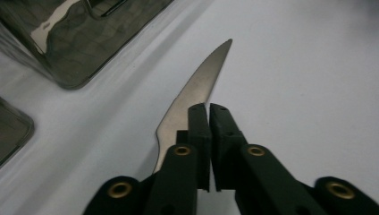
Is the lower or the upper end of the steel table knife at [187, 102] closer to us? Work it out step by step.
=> Ends: upper [229, 39]; lower [145, 166]
Axis, lower to upper (right, down, forward): x=0.49, y=-0.75, z=0.44
Result: Lower
